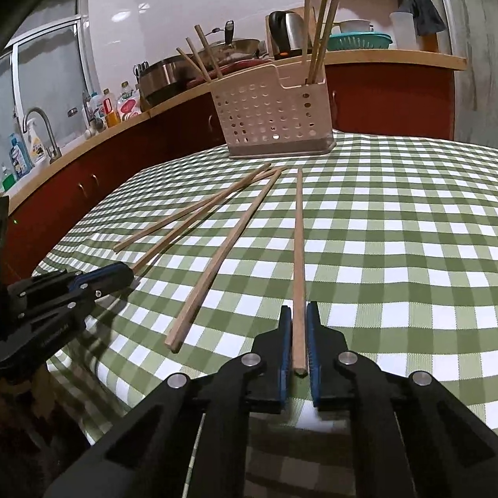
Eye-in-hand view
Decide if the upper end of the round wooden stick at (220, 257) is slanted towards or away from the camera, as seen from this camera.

away from the camera

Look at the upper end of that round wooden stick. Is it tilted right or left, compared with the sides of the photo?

right

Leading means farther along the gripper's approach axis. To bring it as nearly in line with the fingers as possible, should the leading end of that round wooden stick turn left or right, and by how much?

turn it 14 degrees left

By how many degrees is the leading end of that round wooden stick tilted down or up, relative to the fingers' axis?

28 degrees up

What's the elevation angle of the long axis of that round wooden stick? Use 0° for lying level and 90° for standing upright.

1 degree

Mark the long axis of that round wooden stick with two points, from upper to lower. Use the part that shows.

(280, 168) and (168, 349)

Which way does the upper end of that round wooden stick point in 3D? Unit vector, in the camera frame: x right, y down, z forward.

(0.36, -0.65, 0.67)

